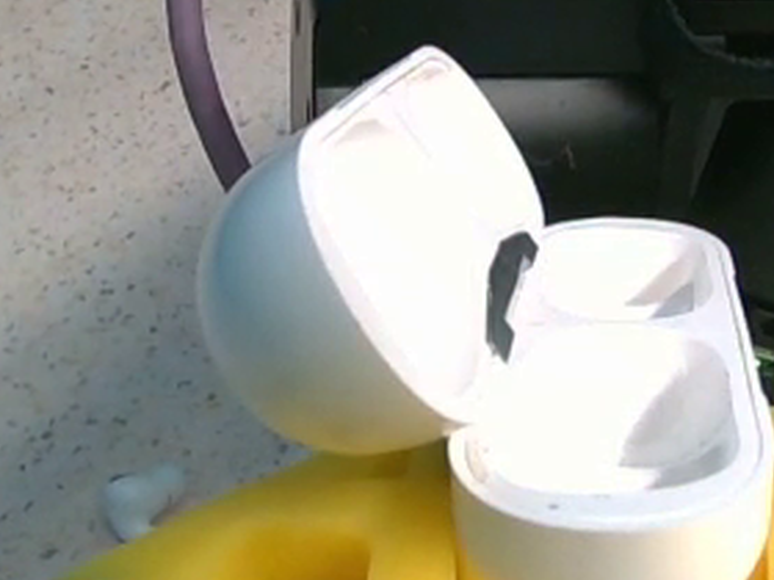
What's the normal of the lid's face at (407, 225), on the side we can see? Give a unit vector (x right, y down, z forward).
x=0.82, y=-0.45, z=-0.37
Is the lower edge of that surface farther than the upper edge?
no
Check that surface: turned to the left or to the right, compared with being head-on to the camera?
right
